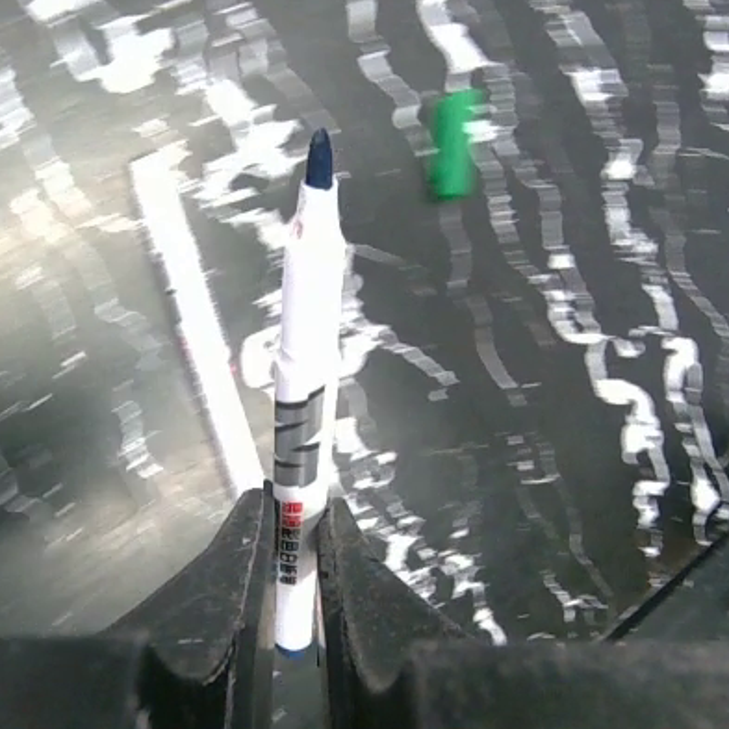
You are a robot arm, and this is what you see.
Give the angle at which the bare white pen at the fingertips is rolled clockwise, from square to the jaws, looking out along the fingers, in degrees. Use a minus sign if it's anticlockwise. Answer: 2
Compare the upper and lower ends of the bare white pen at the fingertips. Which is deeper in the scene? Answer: lower
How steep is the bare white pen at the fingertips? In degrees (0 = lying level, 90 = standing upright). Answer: 30°
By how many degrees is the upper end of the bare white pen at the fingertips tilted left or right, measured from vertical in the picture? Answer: 3° right
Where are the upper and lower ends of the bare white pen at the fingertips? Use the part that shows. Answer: <319, 130> and <294, 656>
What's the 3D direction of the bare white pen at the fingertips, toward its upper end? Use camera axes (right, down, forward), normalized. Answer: [0.08, -0.84, -0.54]
